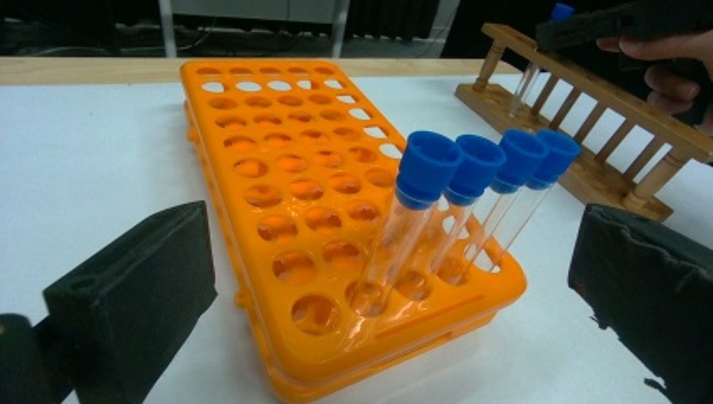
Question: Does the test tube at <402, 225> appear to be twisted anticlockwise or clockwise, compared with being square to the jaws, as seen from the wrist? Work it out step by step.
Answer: Ends: lower <362, 315>; upper <442, 136>
Axis, upper to lower (right, down, forward): (-0.19, 0.68, 0.71)
Fingers: (0.00, -0.30, 0.95)
Result: Clockwise.

